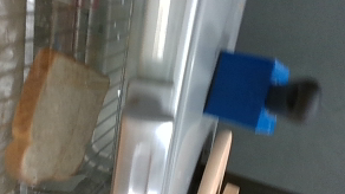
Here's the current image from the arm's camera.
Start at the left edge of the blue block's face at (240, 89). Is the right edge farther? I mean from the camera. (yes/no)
No

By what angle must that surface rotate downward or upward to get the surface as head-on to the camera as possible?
Turn it down by 9°

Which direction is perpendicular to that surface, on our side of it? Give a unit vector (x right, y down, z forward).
[-0.44, -0.13, -0.89]

